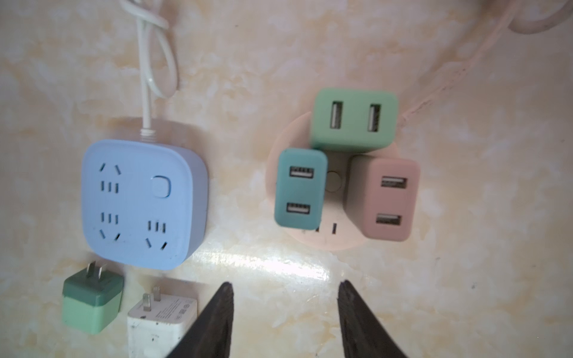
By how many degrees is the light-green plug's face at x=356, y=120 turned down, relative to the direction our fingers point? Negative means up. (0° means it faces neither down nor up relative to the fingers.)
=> -22
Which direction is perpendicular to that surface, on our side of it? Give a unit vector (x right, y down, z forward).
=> (-0.10, 0.07, -0.99)
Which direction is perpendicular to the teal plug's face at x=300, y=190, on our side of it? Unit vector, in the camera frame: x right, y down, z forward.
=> (-0.14, 0.14, -0.98)
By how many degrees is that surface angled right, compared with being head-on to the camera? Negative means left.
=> -4
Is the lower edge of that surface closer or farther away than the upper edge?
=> Farther away.
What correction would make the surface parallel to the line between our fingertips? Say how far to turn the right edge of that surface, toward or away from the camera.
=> Turn it 9 degrees away from the camera.
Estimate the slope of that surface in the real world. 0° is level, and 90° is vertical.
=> 4 degrees.
